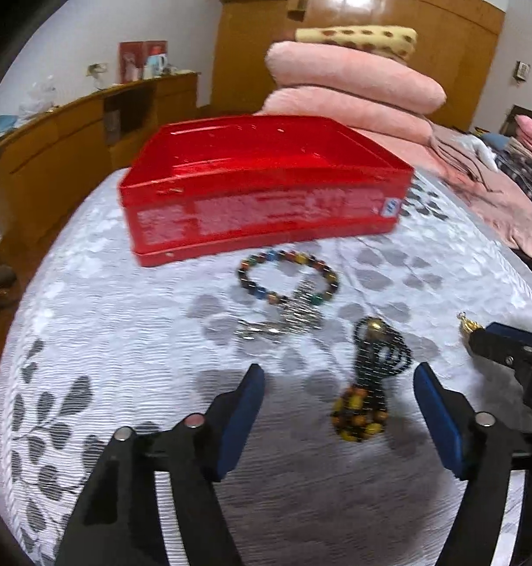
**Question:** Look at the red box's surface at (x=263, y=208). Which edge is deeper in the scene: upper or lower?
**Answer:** the lower edge

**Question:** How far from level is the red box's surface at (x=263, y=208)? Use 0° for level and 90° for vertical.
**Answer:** 89 deg

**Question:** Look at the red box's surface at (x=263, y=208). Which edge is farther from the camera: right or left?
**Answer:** the right edge

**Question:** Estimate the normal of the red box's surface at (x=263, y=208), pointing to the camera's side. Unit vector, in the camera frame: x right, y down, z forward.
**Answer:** (0.23, 0.67, -0.70)

